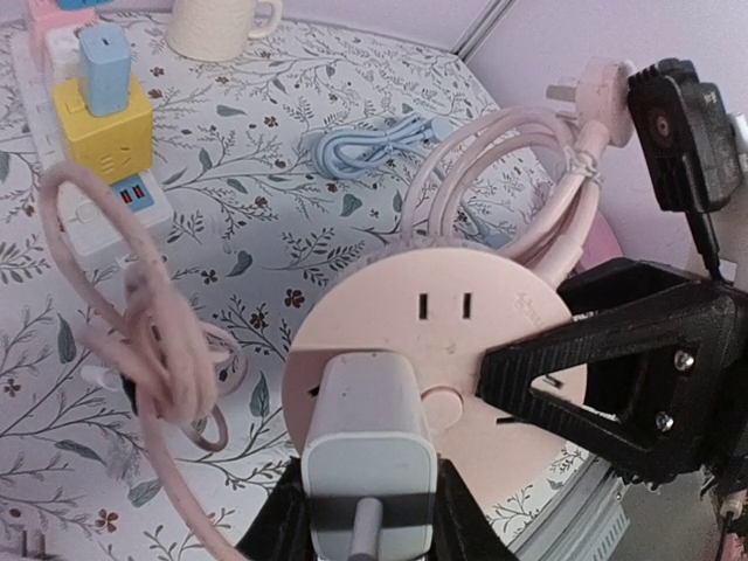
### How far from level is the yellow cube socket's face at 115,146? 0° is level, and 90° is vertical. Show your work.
Normal (right, down, forward): x=0.61, y=0.79, z=-0.06
Up: x=0.46, y=-0.45, z=-0.77
Result: 89 degrees

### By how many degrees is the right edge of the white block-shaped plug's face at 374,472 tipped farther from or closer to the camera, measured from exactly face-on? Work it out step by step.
Normal (right, down, forward): x=0.00, y=0.12, z=-0.99
Result: 0 degrees

